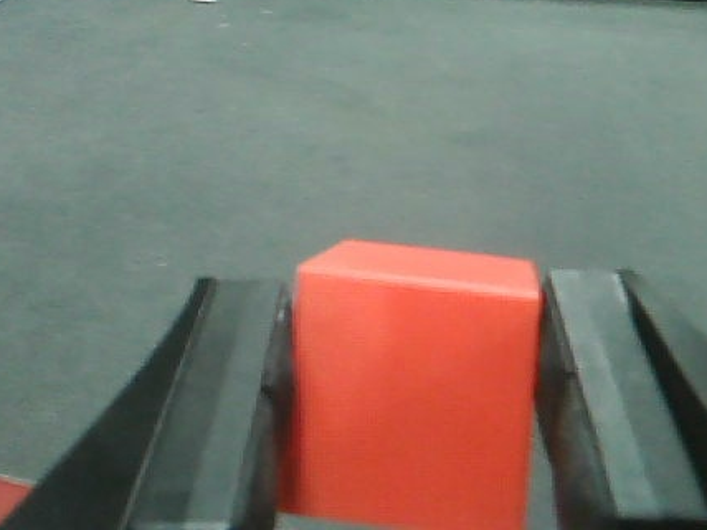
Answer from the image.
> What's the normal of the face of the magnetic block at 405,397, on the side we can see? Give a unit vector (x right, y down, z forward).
[-0.08, 0.33, -0.94]
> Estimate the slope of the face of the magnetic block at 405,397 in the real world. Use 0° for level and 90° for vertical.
72 deg
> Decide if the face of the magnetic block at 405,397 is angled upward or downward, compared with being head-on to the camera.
downward
